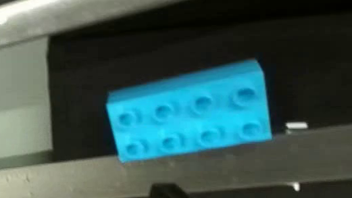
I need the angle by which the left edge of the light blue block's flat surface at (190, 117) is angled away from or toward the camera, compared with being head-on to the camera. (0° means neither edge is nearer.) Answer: 0 degrees
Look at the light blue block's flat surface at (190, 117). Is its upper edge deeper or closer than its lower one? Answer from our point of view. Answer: closer
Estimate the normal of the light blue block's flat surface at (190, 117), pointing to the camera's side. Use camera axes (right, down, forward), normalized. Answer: x=-0.02, y=0.14, z=-0.99
